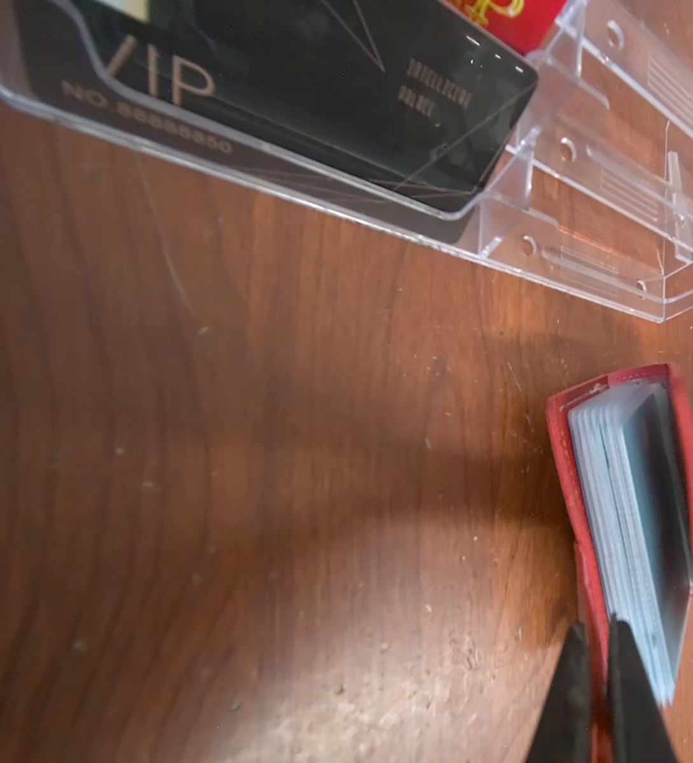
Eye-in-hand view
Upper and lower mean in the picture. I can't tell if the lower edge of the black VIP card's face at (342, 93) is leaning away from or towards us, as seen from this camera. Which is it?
Away.
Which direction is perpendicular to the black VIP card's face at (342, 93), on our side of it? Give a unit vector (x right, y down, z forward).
x=0.01, y=0.81, z=-0.59
